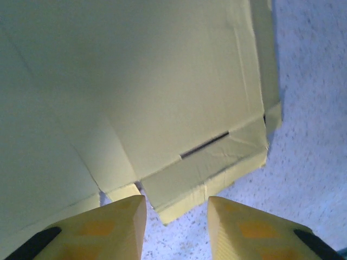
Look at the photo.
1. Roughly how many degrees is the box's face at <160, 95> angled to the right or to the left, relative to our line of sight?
to the right by 17°
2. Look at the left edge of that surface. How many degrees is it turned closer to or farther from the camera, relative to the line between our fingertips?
closer to the camera by 21°
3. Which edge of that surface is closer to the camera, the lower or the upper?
the upper edge
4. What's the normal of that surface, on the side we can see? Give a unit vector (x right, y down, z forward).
(0.35, 0.31, -0.89)
